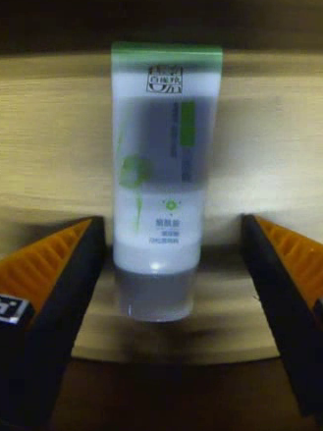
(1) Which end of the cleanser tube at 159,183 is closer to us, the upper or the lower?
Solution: Upper.
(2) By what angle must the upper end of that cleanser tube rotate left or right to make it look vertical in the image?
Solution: Turn it 5 deg left.
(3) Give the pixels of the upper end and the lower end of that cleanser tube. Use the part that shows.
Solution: 172,43 and 148,321
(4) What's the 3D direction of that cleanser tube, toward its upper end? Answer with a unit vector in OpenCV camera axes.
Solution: x=0.07, y=-0.94, z=-0.33
